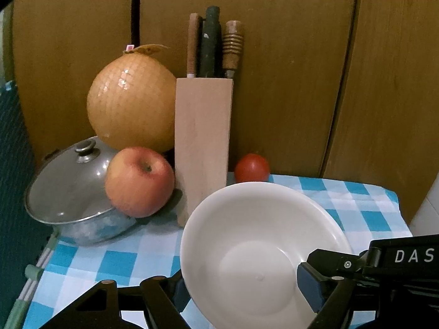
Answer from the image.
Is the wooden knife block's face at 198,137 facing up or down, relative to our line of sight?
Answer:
Down.
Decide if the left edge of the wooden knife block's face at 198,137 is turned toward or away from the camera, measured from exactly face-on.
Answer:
Away from the camera.
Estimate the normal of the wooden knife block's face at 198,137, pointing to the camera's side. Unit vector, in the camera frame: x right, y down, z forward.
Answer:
[-0.10, 0.40, -0.91]
